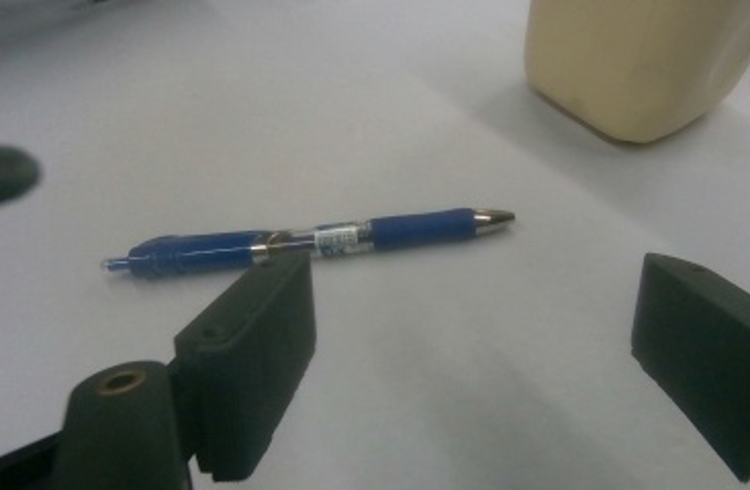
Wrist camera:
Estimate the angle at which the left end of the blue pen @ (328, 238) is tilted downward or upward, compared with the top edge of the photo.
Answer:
6 degrees down
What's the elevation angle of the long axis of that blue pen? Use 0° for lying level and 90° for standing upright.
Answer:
1 degree
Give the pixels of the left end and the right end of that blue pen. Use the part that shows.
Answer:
(102, 262) and (514, 219)
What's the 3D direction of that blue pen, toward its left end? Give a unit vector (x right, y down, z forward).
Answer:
x=-0.99, y=0.11, z=0.04
